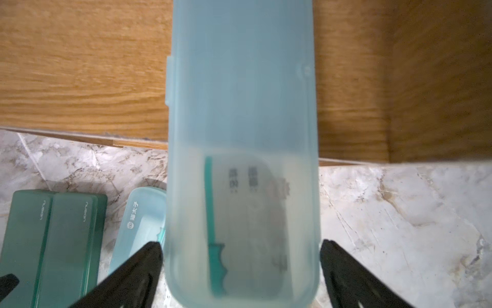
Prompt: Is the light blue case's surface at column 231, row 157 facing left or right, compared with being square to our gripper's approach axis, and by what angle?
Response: Left by 5°

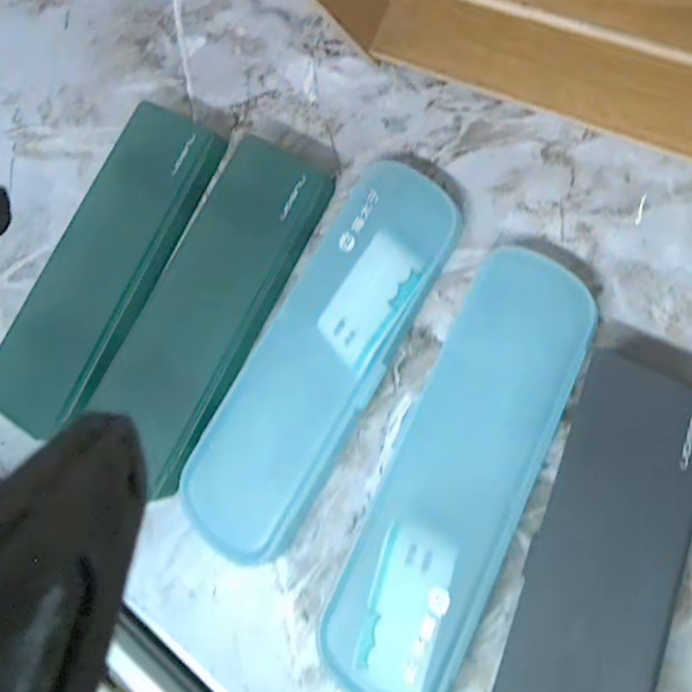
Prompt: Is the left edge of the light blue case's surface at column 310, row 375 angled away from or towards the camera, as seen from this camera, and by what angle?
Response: Away from the camera by 26°

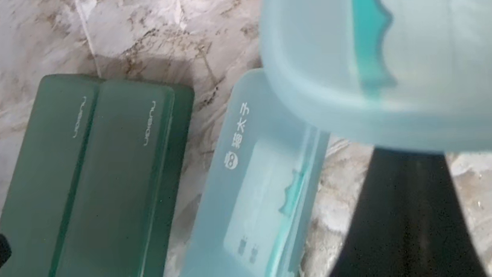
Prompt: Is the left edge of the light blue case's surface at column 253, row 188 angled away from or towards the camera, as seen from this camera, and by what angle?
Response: Away from the camera by 38°

